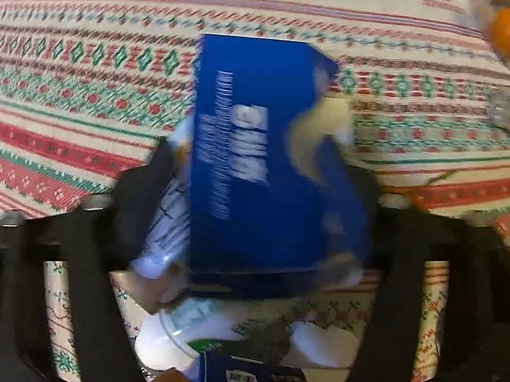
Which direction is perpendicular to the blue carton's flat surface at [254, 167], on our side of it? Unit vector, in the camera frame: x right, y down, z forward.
x=0.09, y=-0.05, z=-0.99
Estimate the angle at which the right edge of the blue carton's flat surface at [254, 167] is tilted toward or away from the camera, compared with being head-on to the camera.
5 degrees away
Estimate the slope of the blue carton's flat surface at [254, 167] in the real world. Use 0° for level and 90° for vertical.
6 degrees
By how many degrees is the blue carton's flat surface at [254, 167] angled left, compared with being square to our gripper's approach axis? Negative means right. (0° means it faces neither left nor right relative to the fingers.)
-4
